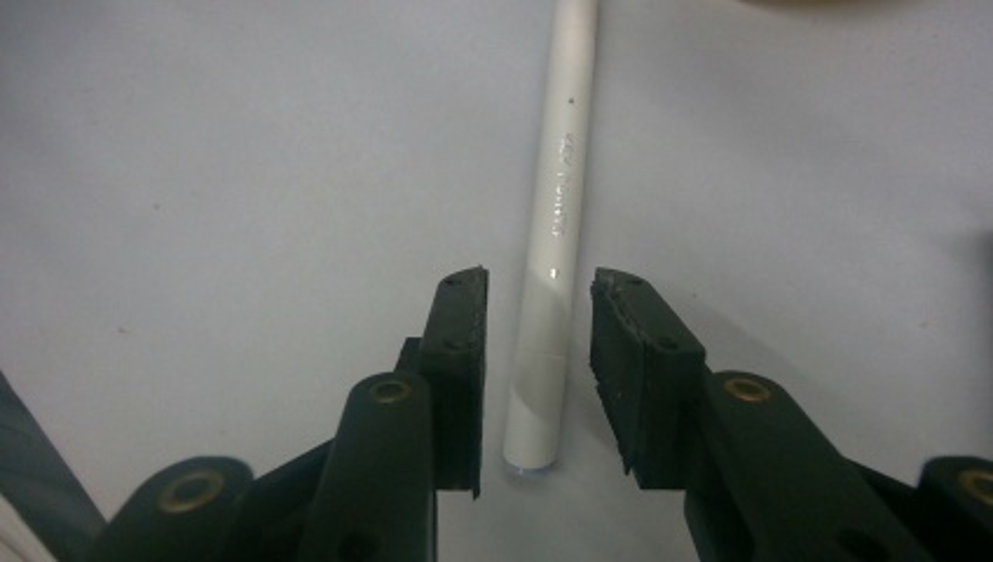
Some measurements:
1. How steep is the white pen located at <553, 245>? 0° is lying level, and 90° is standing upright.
1 degree
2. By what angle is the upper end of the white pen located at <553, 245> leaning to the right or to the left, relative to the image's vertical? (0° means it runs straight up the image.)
Right by 6 degrees
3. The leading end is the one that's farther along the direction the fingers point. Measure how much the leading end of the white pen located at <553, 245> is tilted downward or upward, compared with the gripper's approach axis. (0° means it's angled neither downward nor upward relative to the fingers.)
Up by 61 degrees
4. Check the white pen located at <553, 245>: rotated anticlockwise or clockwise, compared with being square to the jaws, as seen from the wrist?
Clockwise
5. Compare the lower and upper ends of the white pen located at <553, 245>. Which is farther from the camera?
Upper
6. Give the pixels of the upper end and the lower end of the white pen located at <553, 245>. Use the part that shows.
<579, 0> and <528, 472>
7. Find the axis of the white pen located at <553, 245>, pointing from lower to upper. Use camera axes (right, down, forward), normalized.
(0.13, -0.97, 0.21)
